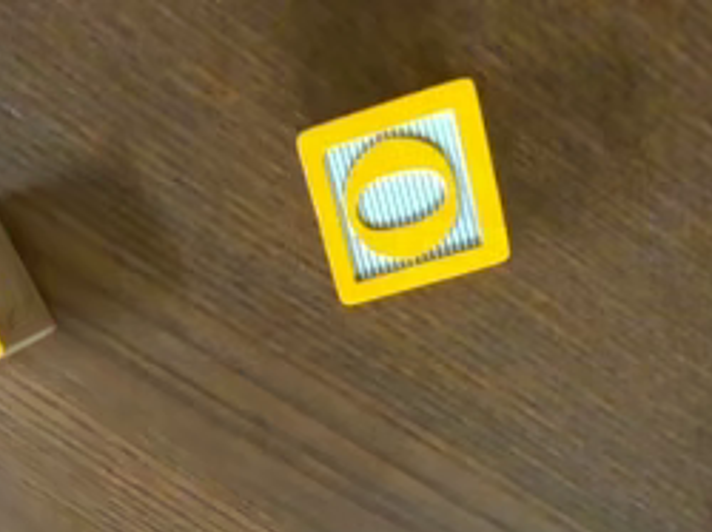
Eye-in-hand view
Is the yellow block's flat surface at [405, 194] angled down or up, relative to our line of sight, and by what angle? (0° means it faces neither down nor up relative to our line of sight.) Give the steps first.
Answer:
Normal (right, down, forward): [-0.02, 0.10, -1.00]
Result: 2° down
